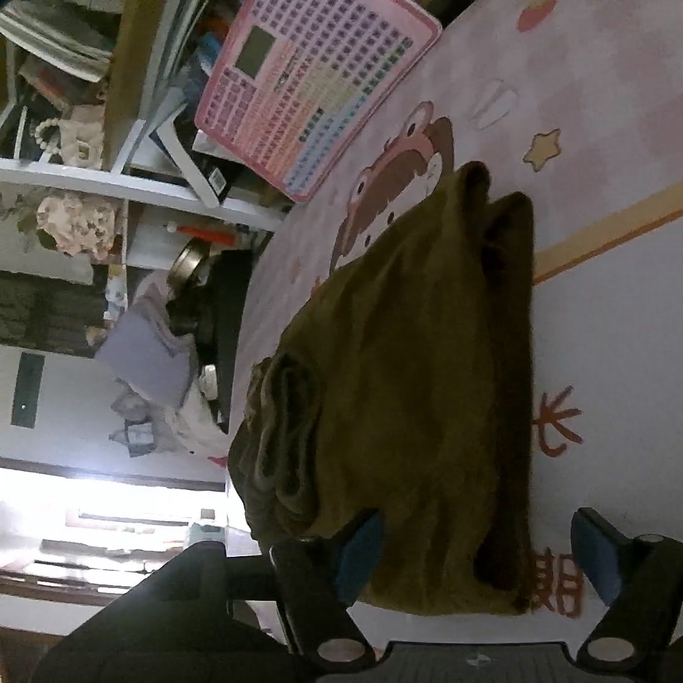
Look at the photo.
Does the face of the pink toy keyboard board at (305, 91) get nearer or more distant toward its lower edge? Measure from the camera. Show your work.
Normal (right, down, forward): x=-0.44, y=0.72, z=-0.53
Result: more distant
